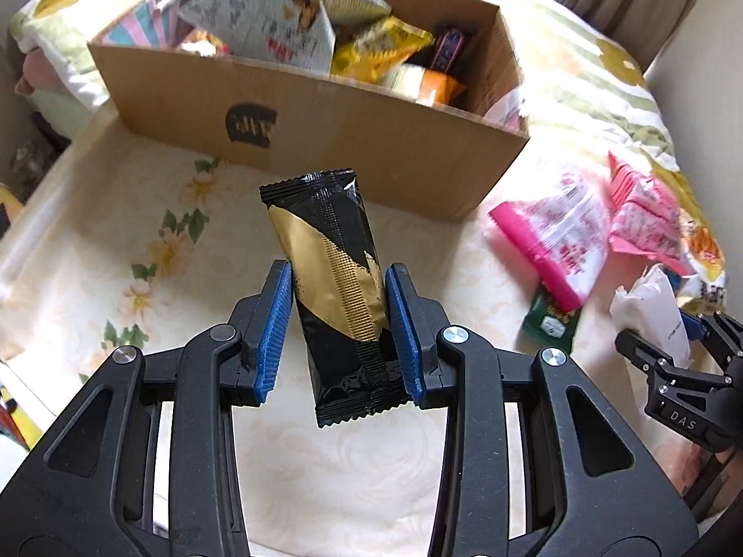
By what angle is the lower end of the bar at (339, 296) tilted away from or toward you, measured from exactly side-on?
toward by 7°
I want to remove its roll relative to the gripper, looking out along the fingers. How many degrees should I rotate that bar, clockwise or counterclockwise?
turn it CW by 15°
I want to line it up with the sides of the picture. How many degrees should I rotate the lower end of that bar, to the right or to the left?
turn it left by 12°
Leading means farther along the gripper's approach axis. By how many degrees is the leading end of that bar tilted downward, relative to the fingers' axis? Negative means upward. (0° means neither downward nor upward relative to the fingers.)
-49
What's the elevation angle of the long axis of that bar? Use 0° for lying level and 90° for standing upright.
6°
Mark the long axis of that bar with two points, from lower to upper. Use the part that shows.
(366, 419) and (314, 172)
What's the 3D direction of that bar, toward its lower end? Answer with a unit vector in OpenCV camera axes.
(0.22, 0.96, -0.14)
